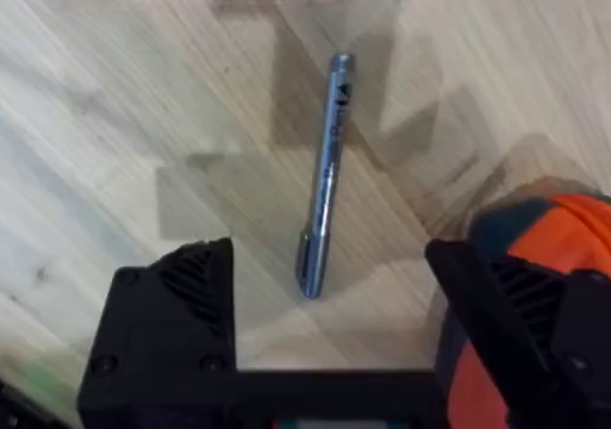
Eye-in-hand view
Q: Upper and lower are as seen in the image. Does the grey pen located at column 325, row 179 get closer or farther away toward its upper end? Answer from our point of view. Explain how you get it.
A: Ends: upper column 344, row 53; lower column 307, row 297
Axis, lower to upper (right, down, forward): (0.12, -0.91, -0.39)
Result: closer
